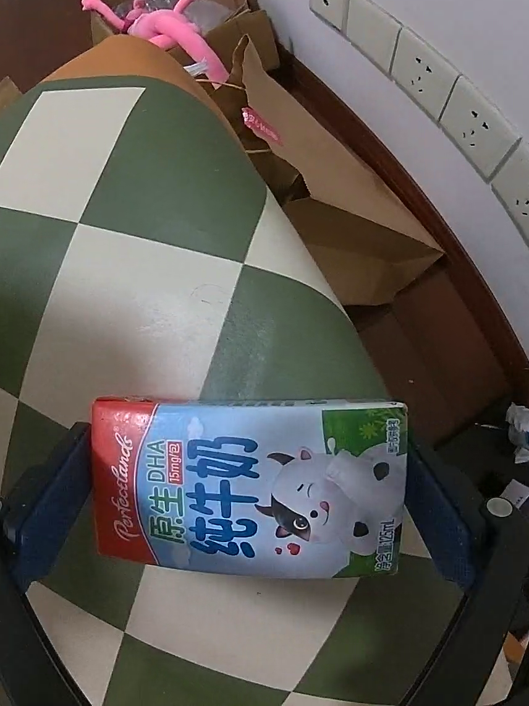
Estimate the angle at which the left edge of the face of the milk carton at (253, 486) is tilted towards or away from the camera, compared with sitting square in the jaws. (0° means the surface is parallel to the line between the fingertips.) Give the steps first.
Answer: Normal (right, down, forward): x=-0.07, y=-0.08, z=-0.99
Line between the fingertips: x=1.00, y=0.00, z=0.06
Result: 7 degrees away from the camera
